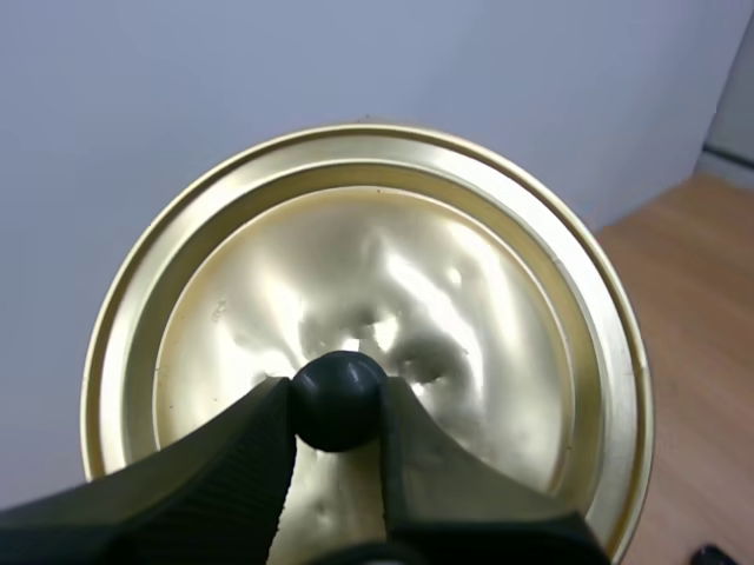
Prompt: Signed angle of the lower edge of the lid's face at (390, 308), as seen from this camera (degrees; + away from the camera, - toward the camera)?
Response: -3

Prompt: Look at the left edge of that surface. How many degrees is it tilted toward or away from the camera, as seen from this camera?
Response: away by 5 deg

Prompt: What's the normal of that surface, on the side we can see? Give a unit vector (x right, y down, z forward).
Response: [-0.11, -0.12, -0.99]

